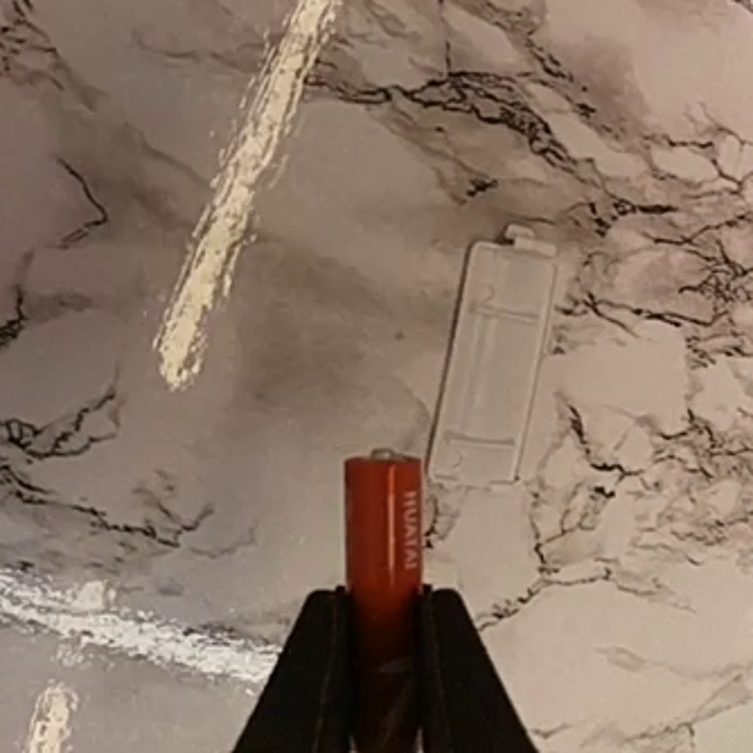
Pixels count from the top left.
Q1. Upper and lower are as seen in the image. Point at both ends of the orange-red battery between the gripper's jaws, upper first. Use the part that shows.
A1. <381, 451> and <386, 752>

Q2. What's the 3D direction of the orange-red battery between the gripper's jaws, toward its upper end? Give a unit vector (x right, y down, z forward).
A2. [-0.02, -1.00, -0.04]

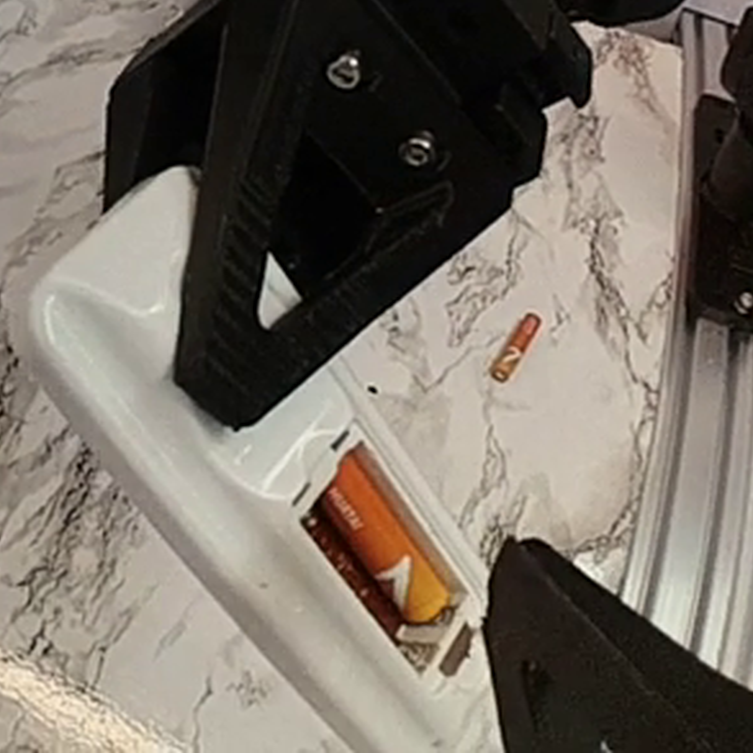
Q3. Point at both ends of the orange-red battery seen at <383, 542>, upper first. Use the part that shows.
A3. <329, 467> and <437, 617>

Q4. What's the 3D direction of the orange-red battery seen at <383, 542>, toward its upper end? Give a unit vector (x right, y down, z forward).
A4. [-0.51, -0.76, -0.39]

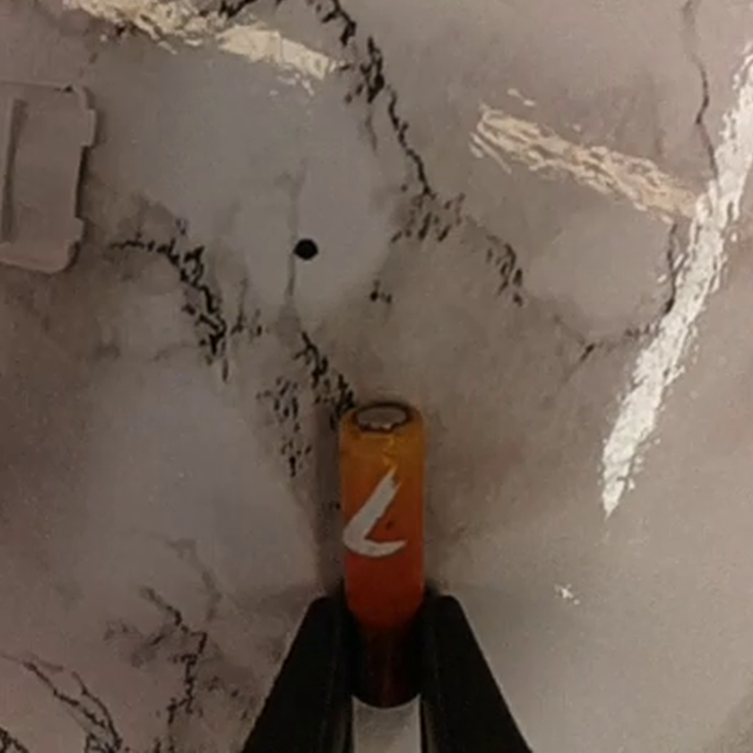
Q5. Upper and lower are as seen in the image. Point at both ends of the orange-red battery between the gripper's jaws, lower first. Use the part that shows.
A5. <385, 704> and <379, 404>

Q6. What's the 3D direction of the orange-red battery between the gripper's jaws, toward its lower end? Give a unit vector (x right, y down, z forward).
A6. [0.02, 0.92, 0.38]

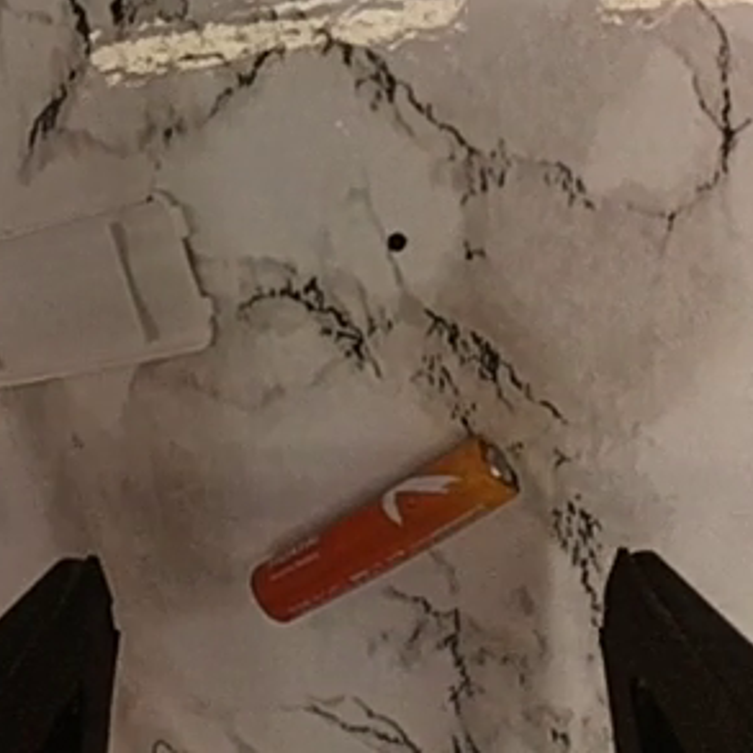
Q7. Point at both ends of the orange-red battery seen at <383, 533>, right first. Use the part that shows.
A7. <506, 459> and <258, 602>

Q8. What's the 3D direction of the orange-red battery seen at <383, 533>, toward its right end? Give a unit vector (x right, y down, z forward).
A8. [0.77, -0.53, -0.35]

